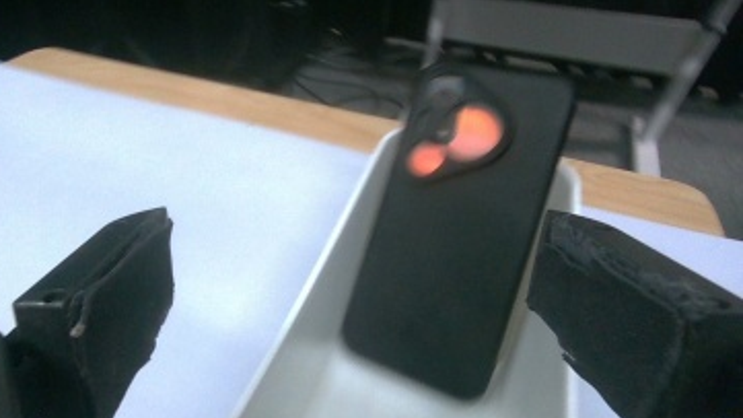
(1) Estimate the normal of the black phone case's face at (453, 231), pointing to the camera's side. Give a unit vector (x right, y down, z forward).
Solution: [-0.25, -0.06, -0.97]
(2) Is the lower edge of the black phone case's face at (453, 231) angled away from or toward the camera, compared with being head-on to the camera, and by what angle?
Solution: 1° toward
